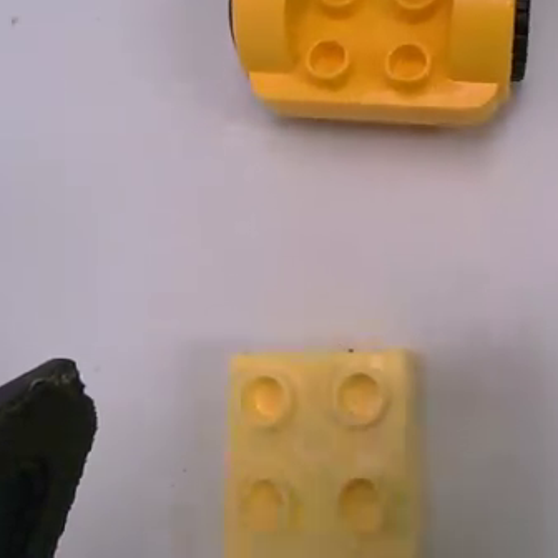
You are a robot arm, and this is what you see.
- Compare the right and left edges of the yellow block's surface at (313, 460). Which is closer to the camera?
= right
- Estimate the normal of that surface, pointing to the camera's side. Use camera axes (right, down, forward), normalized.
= x=-0.25, y=-0.17, z=-0.95
